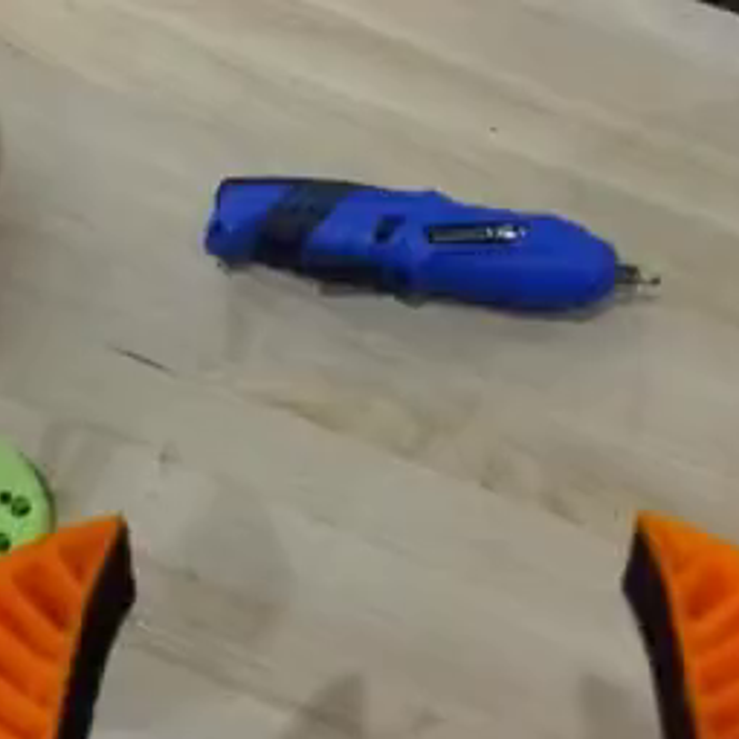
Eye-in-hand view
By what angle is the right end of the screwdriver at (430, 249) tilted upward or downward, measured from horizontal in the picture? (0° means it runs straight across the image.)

Down by 9 deg

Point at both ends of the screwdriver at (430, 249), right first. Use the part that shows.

(655, 287) and (209, 213)

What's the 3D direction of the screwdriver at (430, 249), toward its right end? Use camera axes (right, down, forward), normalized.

(0.99, 0.17, -0.03)

